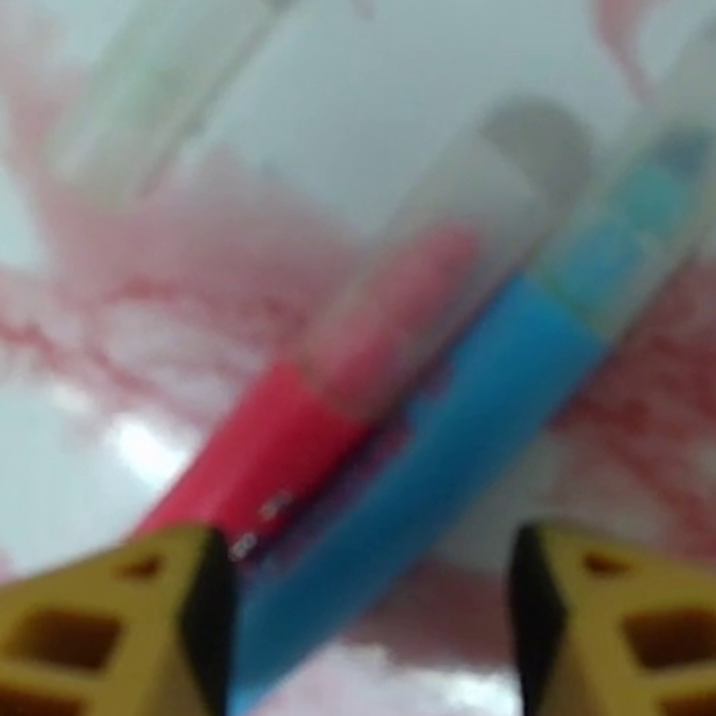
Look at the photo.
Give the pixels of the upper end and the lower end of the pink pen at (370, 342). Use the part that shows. (562, 110) and (172, 563)
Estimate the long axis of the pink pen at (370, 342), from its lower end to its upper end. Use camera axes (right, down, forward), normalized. [0.65, -0.76, -0.05]
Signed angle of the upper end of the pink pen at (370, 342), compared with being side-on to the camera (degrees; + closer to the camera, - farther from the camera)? 1
